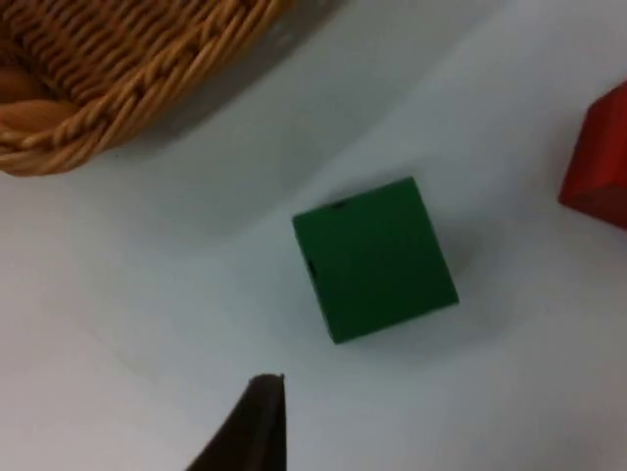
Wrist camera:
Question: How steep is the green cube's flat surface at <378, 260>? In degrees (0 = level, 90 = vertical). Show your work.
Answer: Normal (right, down, forward): (0.01, -0.09, -1.00)
Up: (0.03, -0.13, -0.99)
Result: 3 degrees

